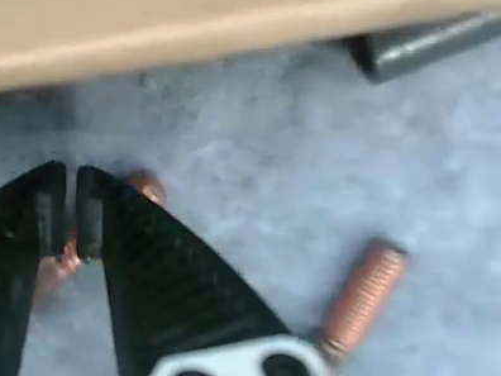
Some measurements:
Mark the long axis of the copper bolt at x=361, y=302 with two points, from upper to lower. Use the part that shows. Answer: x=396, y=246 and x=324, y=358
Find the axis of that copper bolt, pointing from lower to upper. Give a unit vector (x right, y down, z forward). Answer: (0.42, -0.81, -0.41)
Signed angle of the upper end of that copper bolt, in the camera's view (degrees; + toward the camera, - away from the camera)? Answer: 28
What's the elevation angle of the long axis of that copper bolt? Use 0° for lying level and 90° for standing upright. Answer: 4 deg
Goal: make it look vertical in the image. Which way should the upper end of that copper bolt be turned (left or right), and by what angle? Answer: Turn it 33 deg left
